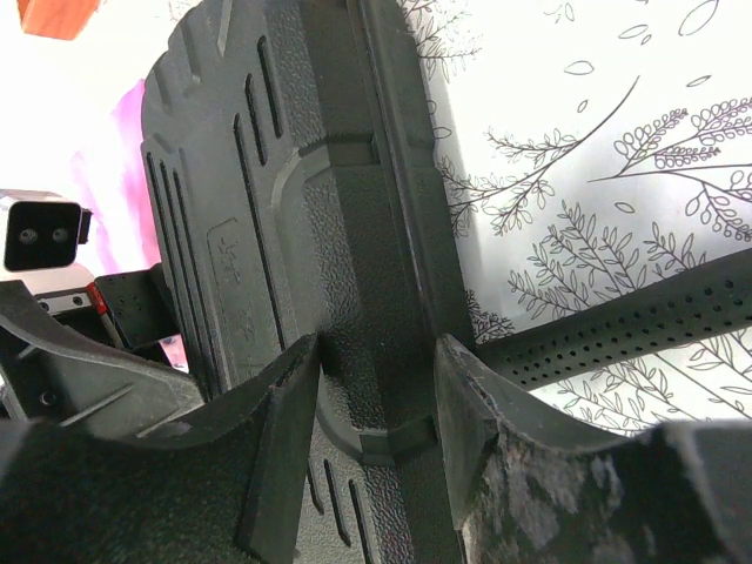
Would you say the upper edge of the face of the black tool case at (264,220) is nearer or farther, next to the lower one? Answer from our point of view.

Nearer.

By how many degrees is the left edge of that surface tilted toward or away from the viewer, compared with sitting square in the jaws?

45 degrees away from the viewer.

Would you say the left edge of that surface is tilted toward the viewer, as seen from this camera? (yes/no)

No.

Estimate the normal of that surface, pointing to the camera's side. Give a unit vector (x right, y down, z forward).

(-0.72, 0.17, -0.67)

